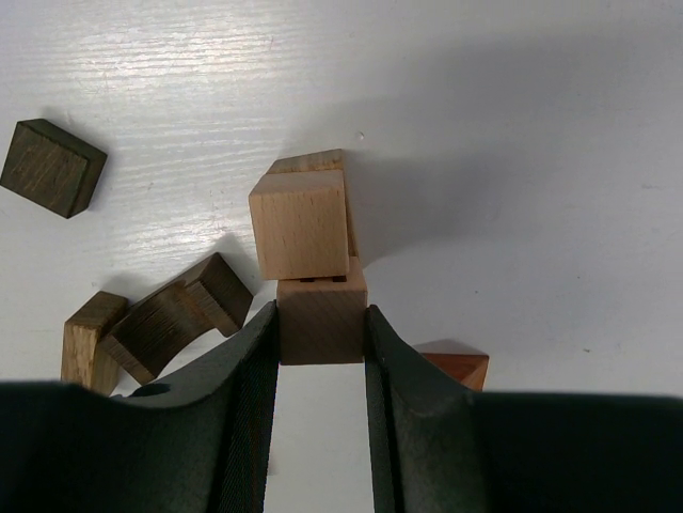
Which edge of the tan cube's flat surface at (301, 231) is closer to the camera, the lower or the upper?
upper
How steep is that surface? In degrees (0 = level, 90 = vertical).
1°
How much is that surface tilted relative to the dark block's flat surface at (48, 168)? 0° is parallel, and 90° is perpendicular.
1°
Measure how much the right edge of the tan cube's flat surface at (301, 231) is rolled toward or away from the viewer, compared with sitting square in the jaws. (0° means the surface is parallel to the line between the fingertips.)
1° away
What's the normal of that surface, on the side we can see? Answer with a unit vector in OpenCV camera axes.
(0.01, 0.37, -0.93)
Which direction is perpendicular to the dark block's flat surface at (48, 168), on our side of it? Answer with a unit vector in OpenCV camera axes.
(0.03, 0.38, -0.93)
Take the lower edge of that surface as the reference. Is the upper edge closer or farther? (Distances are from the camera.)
closer
